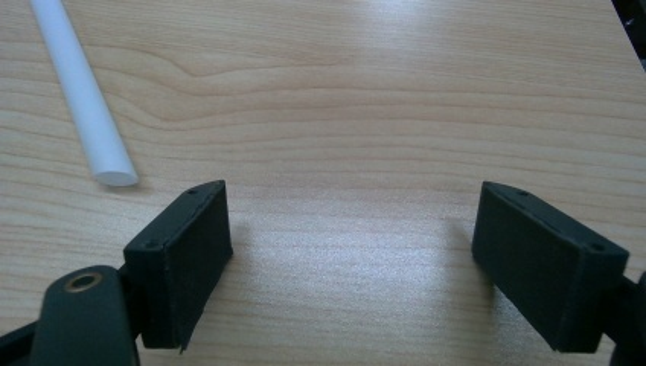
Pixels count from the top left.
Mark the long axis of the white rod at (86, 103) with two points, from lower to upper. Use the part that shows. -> (120, 188) and (44, 0)
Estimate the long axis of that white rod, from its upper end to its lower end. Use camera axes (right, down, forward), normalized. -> x=0.55, y=0.73, z=-0.41
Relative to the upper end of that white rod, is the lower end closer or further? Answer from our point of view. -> closer
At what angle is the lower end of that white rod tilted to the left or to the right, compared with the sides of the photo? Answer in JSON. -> {"direction": "right", "degrees": 22}
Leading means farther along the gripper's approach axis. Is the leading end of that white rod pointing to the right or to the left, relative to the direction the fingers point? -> left
